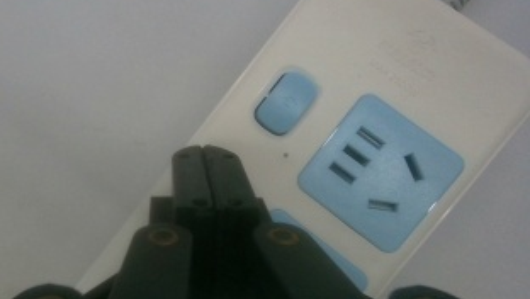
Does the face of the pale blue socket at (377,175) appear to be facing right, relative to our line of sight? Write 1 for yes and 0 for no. 1
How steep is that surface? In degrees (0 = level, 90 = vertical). 1 deg
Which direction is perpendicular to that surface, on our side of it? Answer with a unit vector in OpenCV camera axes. x=0.13, y=-0.05, z=-0.99
